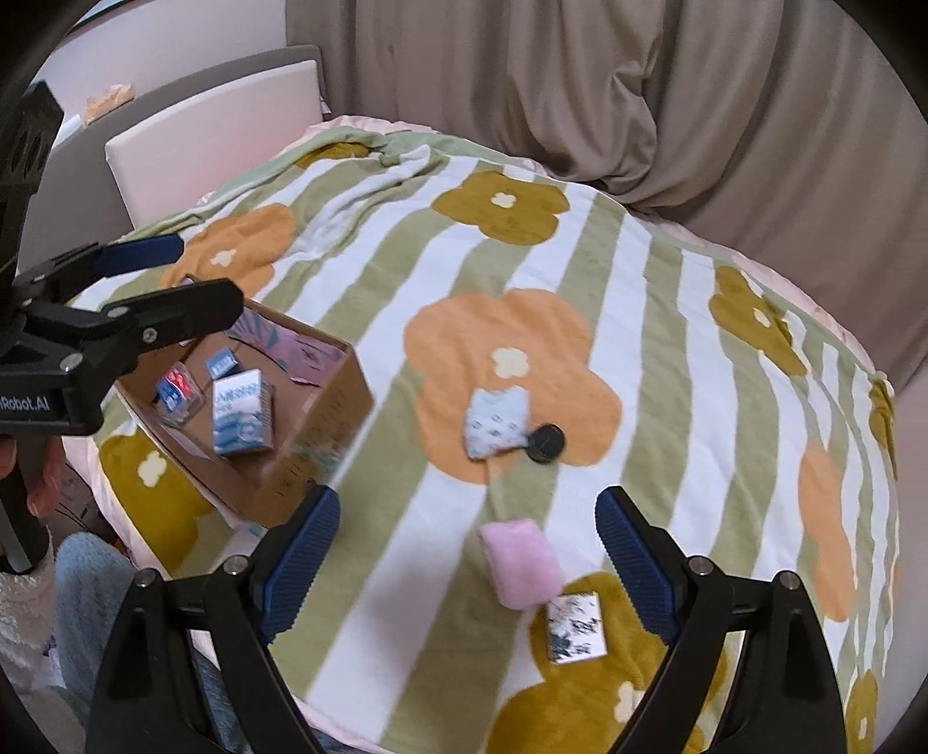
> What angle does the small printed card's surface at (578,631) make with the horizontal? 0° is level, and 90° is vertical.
10°
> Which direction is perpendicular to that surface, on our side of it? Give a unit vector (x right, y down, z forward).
(0.06, -0.72, -0.69)
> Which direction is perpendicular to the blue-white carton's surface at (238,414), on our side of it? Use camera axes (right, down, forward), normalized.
(0.02, -0.37, -0.93)
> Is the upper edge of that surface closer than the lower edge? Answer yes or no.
no
